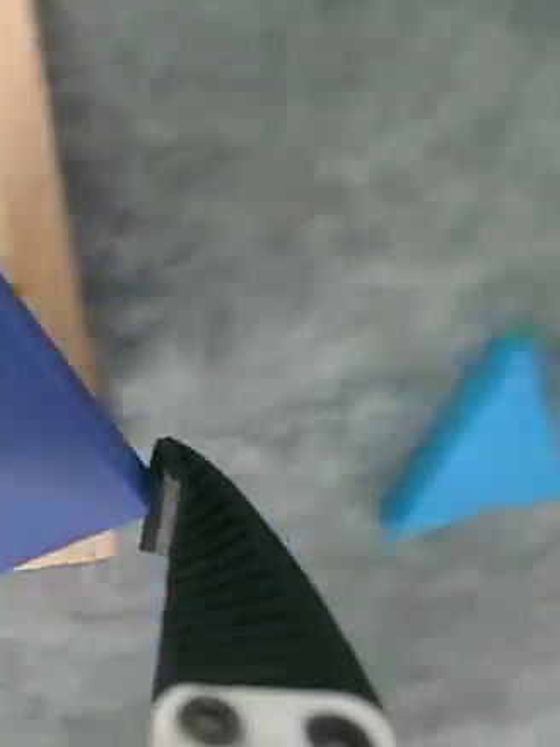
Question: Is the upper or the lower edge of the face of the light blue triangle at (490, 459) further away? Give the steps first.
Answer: Normal (right, down, forward): x=0.27, y=0.60, z=-0.75
Result: Lower

